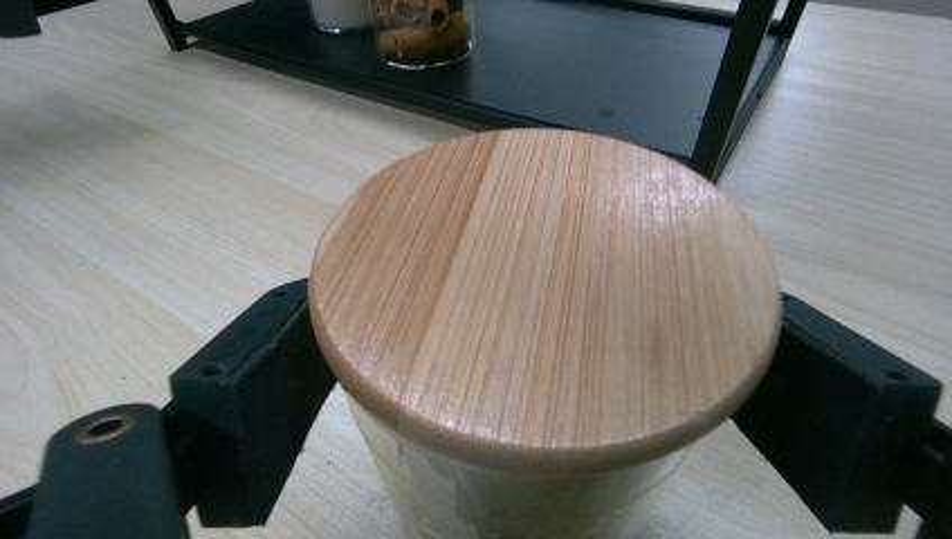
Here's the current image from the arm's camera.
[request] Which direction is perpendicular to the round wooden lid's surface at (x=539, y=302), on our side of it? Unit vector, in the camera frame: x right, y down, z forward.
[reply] [-0.02, -0.69, -0.72]
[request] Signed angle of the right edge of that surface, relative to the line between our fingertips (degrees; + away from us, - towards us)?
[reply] -1
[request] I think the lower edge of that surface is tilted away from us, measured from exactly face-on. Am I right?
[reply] No.
